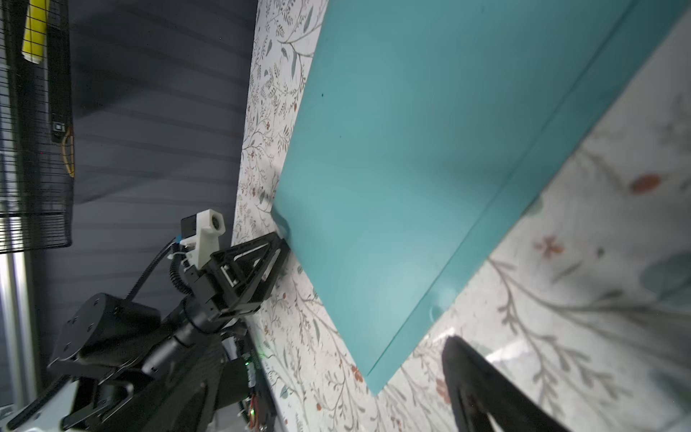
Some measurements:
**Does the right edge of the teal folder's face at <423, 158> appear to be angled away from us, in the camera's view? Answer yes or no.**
no

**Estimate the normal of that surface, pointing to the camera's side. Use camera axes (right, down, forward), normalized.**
x=-0.78, y=-0.02, z=-0.62

